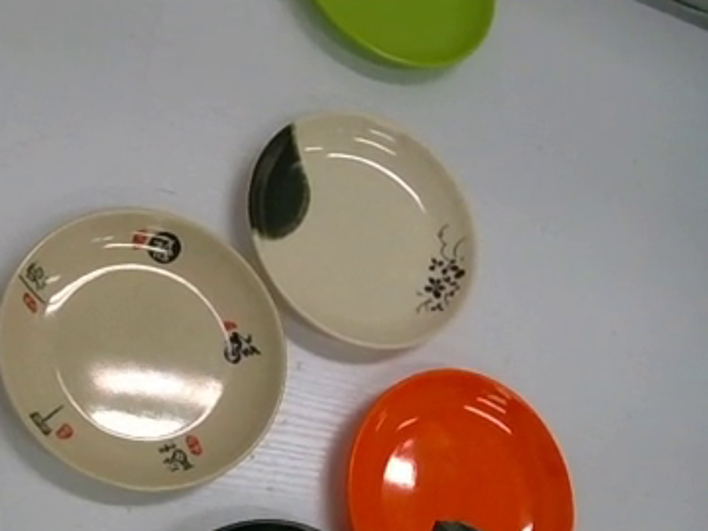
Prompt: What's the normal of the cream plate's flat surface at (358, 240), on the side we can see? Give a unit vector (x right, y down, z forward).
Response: [0.46, -0.38, -0.80]

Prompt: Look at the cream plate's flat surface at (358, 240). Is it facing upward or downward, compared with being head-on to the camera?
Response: Up.

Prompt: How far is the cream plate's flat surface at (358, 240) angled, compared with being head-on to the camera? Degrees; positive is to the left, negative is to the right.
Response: -31

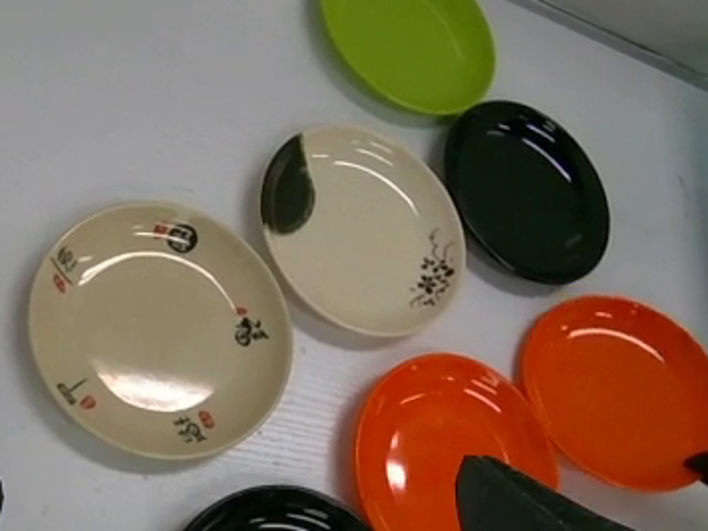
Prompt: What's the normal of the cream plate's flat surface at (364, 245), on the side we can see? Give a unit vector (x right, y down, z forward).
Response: [0.47, -0.40, -0.78]

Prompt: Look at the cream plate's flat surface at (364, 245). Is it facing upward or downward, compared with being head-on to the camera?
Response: Up.

